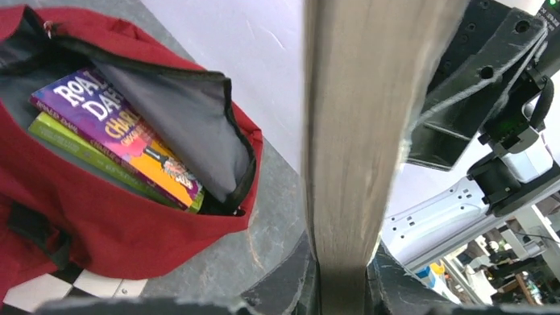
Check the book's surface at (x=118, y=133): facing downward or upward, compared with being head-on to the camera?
Up.
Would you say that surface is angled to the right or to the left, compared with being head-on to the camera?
Right.
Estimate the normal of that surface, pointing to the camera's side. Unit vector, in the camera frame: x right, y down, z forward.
x=0.67, y=-0.52, z=-0.54
